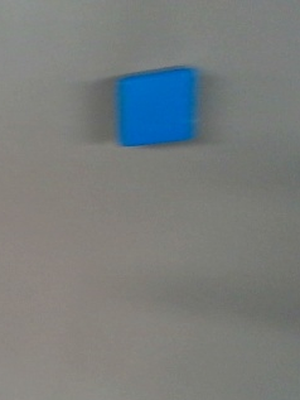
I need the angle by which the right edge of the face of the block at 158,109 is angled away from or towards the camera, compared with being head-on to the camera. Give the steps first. Normal (right, down, forward): [0.00, 0.27, -0.96]
Result: 0 degrees
